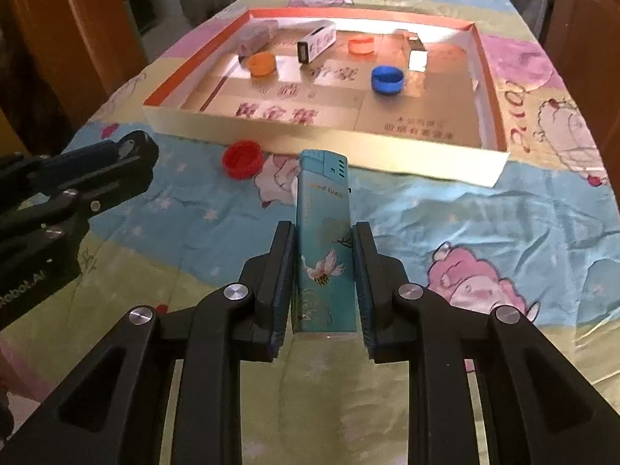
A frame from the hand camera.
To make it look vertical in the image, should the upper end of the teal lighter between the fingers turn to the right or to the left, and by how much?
Turn it 1° to the right
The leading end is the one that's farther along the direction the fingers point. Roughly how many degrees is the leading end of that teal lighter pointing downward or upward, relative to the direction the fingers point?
32° upward
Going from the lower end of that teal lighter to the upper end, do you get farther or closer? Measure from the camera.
Farther
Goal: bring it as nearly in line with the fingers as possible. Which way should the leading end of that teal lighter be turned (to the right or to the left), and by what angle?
Turn it 1° to the right
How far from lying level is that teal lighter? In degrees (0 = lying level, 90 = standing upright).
3°
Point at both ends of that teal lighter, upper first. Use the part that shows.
(322,149) and (323,333)
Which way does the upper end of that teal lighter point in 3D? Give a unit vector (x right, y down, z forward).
x=0.02, y=-0.88, z=0.47
